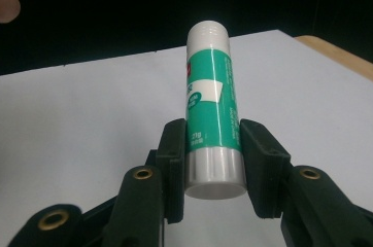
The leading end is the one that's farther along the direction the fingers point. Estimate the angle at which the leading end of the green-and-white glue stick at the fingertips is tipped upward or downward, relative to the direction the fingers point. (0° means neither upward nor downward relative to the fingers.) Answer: 42° up
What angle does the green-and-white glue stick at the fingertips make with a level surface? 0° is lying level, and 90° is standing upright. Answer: 17°
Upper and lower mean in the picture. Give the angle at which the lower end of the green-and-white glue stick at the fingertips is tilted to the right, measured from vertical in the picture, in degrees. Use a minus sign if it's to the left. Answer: 3
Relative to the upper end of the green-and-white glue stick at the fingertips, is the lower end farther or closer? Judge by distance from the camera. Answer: Closer
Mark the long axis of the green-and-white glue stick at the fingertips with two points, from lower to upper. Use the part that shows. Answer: <216, 199> and <208, 20>
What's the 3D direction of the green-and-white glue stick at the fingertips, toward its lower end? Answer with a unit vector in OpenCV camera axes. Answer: (-0.02, 0.87, -0.50)
